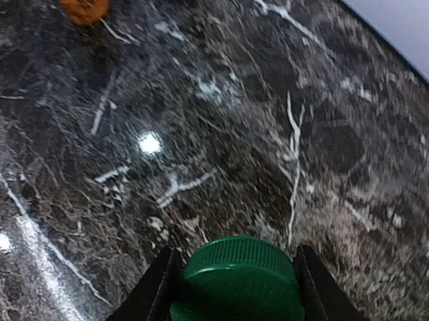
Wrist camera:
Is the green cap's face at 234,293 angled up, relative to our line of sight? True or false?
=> false
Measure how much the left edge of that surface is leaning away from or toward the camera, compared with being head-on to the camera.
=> away by 5°
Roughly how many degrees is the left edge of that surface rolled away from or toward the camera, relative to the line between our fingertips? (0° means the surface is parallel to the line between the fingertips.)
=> away by 3°
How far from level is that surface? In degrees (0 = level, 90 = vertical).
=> 36°
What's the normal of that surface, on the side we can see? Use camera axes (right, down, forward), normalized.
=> x=-0.13, y=0.30, z=-0.94
